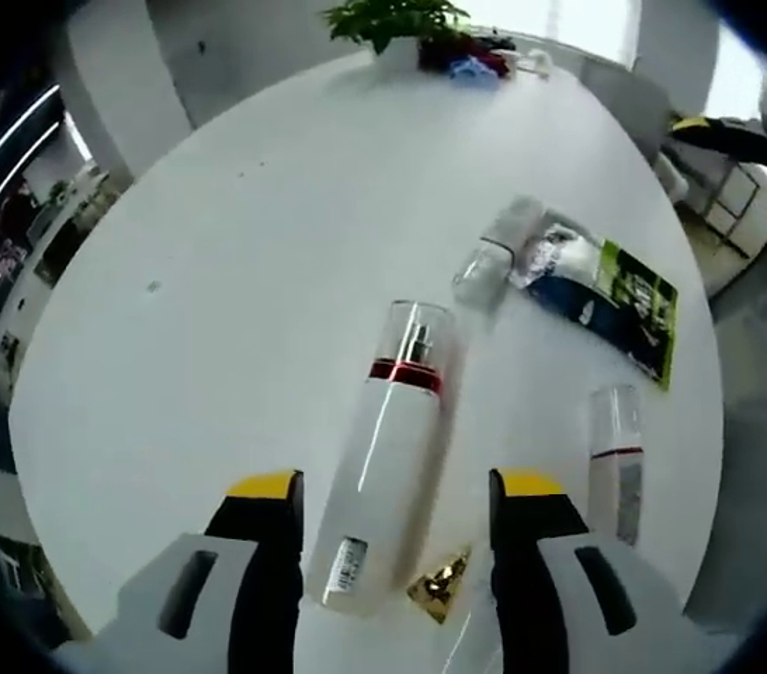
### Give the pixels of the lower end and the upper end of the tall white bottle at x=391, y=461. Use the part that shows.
x=347, y=613 and x=429, y=303

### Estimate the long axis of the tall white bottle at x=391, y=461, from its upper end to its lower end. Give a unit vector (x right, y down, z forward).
x=-0.26, y=0.87, z=-0.42

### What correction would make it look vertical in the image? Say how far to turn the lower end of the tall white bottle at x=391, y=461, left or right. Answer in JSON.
{"turn": "right", "degrees": 15}

